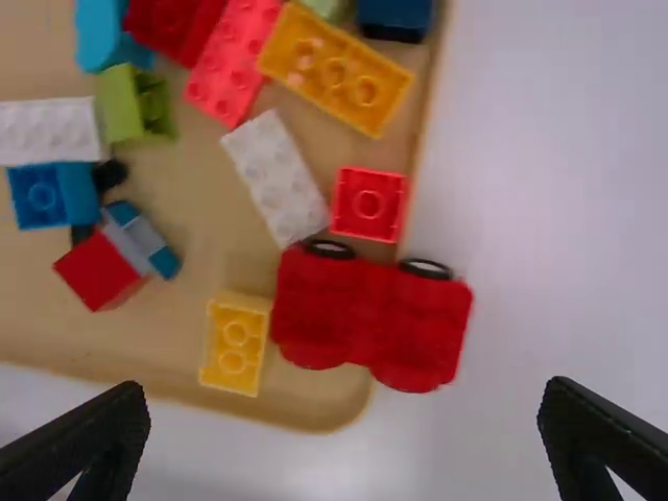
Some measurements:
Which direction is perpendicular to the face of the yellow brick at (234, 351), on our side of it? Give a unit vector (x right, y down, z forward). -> [-0.13, 0.18, -0.98]
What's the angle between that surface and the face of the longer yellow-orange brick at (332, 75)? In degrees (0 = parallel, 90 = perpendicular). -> 1°.
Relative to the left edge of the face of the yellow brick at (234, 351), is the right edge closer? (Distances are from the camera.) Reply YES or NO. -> YES
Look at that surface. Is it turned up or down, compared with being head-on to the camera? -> Down.
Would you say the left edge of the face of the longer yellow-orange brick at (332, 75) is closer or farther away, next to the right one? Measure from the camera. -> Farther away.
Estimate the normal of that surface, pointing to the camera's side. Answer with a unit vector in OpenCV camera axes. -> [-0.14, 0.20, -0.97]
